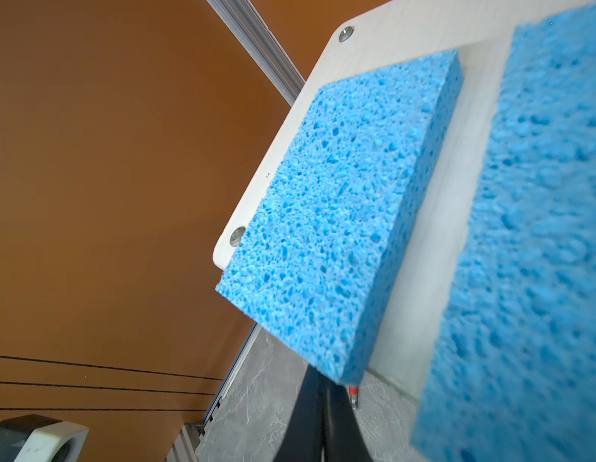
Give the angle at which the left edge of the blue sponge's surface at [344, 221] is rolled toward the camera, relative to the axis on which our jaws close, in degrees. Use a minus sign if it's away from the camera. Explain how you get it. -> Normal (right, down, forward): (-0.60, -0.43, -0.68)
Line between the fingertips: (1.00, 0.00, -0.08)
Result: -33
